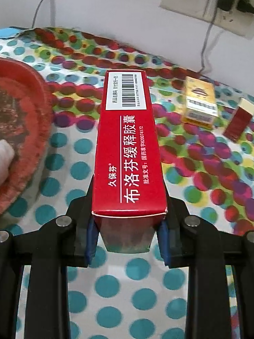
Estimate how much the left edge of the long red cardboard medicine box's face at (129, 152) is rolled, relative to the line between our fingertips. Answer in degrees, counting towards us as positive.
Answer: 0
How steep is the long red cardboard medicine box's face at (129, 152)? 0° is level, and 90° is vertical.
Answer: 7 degrees
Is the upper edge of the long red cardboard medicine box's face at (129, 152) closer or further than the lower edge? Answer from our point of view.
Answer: Further
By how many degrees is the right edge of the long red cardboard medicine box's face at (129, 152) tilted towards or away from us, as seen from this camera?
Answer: Away from us by 1 degree
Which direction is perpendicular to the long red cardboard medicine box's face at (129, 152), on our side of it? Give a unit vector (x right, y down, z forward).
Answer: (0.01, -0.53, -0.85)
